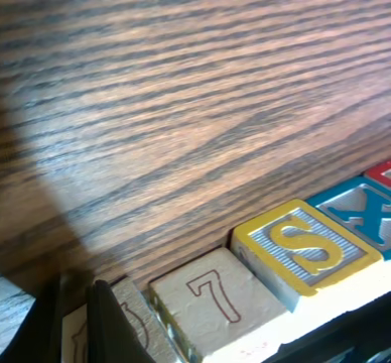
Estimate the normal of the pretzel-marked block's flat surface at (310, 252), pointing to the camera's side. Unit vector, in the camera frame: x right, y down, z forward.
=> (0.05, -0.73, -0.68)
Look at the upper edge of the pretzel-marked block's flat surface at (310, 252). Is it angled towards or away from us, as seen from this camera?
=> away from us
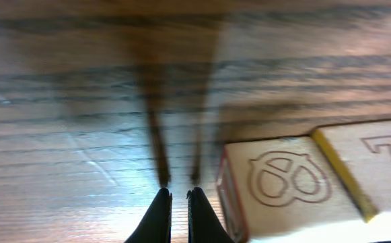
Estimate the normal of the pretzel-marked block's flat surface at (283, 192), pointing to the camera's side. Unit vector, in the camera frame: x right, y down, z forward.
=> (0.02, -0.63, -0.77)
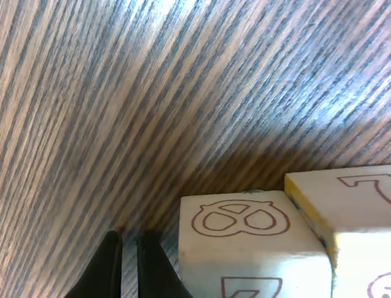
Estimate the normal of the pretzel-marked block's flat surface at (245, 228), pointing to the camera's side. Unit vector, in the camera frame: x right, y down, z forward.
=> (-0.09, -0.93, -0.35)
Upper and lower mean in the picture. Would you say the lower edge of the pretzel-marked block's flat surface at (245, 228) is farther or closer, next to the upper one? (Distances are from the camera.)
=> closer
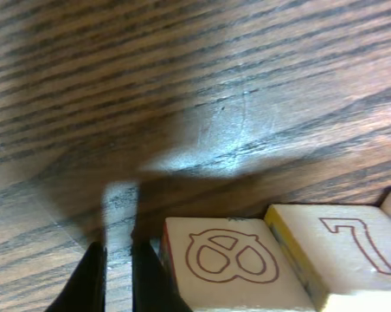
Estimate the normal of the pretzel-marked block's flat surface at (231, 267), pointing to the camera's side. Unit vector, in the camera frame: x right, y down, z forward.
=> (0.16, -0.83, -0.53)
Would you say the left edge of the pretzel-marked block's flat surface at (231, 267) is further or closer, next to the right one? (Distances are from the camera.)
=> closer
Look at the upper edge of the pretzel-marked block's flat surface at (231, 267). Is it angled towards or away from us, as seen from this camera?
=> away from us
